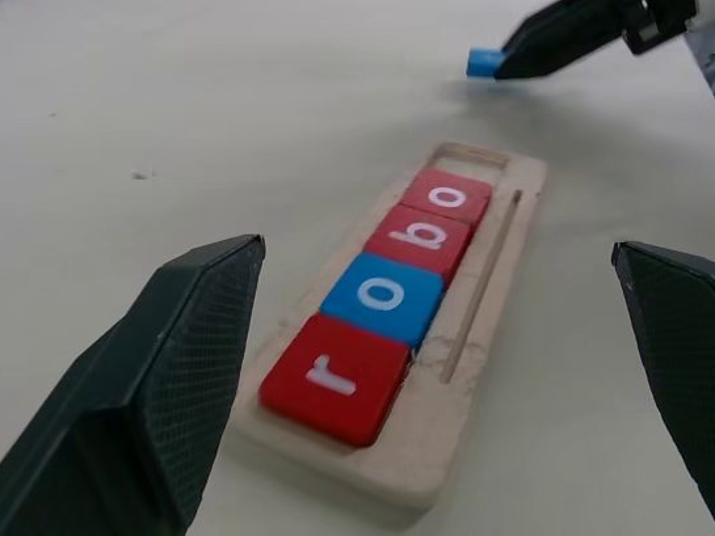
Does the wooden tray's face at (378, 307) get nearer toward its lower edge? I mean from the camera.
yes

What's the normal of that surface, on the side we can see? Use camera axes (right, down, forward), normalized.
x=0.01, y=-0.76, z=-0.65

